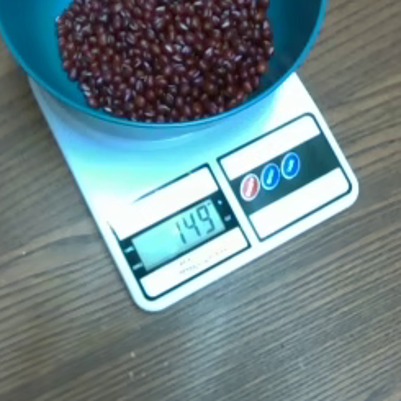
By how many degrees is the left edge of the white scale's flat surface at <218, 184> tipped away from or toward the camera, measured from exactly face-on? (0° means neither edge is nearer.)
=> Toward the camera by 10 degrees
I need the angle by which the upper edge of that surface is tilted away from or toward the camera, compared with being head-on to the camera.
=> Away from the camera by 7 degrees
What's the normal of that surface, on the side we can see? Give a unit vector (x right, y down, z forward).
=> [0.13, -0.08, -0.99]
